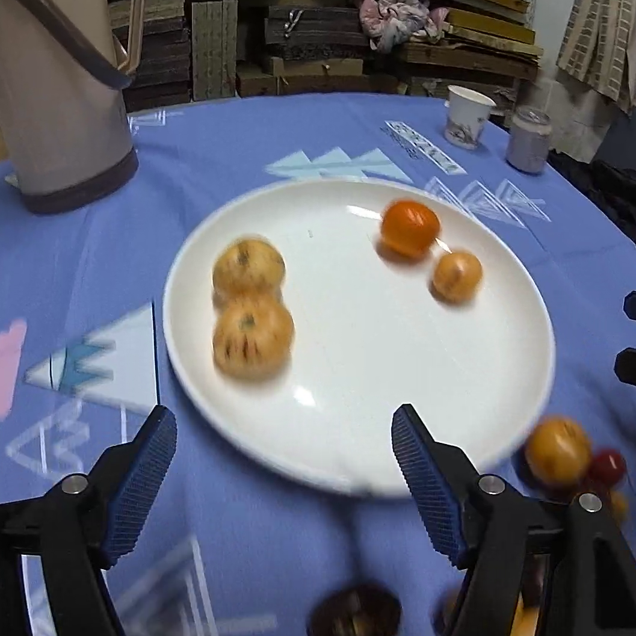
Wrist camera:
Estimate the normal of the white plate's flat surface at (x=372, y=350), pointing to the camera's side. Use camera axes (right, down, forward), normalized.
[0.08, -0.63, -0.77]
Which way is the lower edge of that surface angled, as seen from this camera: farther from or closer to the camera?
closer
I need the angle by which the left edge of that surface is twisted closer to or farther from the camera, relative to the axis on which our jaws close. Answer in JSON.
{"direction": "none", "degrees": 0}
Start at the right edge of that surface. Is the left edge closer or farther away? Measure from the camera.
closer
